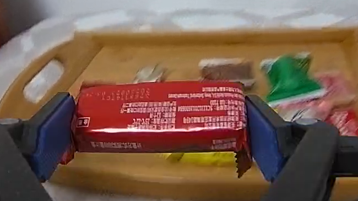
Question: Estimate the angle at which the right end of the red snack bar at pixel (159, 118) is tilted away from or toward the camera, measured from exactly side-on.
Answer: 6 deg toward.

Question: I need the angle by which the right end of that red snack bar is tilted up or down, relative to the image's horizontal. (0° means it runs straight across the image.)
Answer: 1 deg up.

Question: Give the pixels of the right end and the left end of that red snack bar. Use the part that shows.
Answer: (245, 115) and (73, 119)

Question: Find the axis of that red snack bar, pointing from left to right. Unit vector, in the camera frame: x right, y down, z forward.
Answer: [1.00, -0.03, -0.05]

